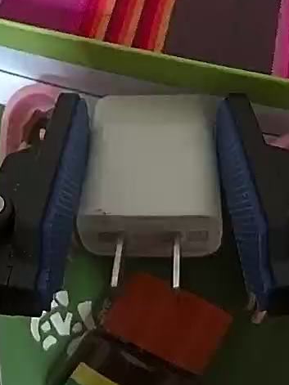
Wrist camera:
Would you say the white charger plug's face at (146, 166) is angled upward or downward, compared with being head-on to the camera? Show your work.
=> Normal (right, down, forward): (-0.10, -0.33, -0.94)
Result: up
